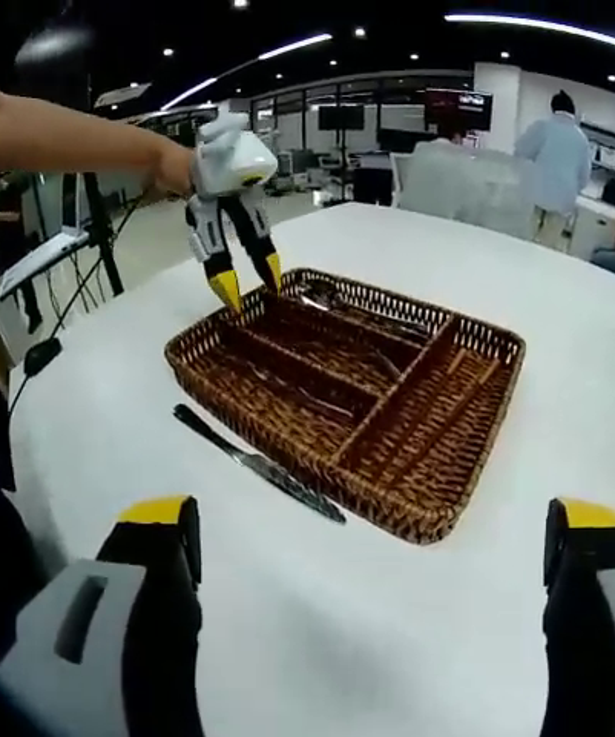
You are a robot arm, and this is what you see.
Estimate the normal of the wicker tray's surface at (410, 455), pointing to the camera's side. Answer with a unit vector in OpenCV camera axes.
[-0.12, -0.74, -0.66]

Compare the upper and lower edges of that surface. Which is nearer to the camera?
lower

